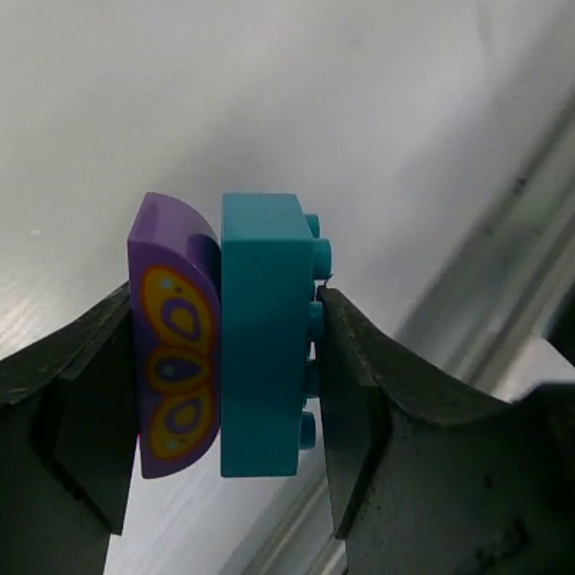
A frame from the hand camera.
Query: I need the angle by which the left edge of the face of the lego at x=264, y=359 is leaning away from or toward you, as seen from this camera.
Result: 3° toward me
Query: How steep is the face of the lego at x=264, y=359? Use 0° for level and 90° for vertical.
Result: 27°
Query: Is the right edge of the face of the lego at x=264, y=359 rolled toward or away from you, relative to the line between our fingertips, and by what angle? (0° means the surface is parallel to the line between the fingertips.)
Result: 2° away from me
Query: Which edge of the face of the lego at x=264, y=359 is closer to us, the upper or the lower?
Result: the upper edge
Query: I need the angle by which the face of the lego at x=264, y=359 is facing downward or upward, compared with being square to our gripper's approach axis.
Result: 31° upward
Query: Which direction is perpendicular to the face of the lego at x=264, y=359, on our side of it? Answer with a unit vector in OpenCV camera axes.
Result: x=0.09, y=0.42, z=-0.90
